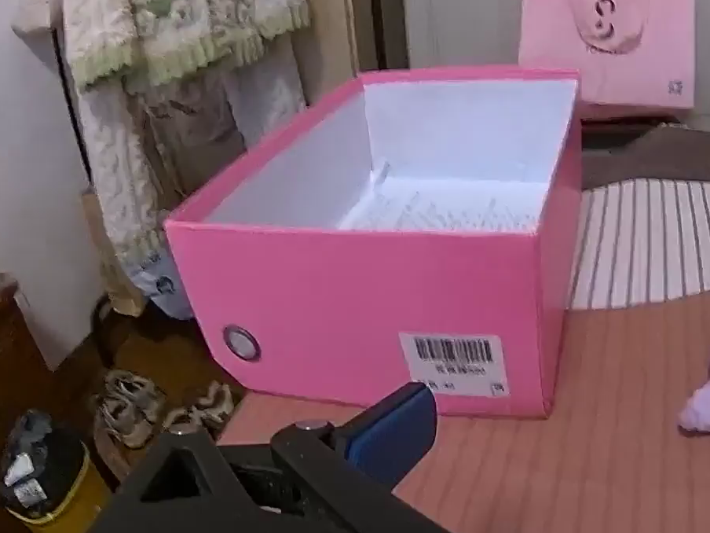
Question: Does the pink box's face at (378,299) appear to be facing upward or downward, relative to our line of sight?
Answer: Downward.

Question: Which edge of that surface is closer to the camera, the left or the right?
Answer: The right edge.

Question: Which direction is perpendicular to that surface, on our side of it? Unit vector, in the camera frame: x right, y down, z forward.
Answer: x=-0.38, y=0.55, z=-0.75

